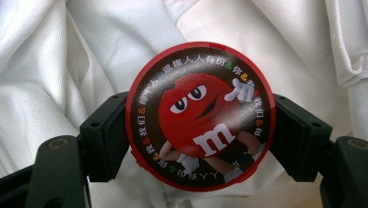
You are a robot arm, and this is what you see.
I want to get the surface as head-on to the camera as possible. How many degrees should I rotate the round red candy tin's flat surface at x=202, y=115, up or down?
turn it up by 8 deg
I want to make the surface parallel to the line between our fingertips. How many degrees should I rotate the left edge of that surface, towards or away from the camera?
turn it away from the camera by 1 deg
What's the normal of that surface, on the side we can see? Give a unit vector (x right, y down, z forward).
(0.01, 0.07, -1.00)
